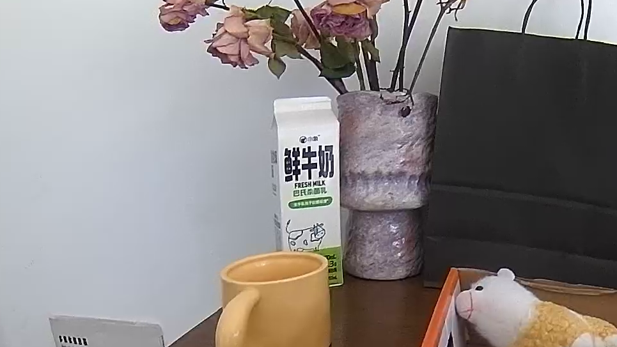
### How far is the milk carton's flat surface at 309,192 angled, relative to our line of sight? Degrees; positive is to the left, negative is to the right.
-12

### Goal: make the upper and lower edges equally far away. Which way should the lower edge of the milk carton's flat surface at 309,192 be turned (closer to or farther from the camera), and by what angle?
Turn it 5° closer to the camera

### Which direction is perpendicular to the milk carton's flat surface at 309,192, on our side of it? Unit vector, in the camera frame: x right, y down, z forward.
[0.20, 0.05, -0.98]

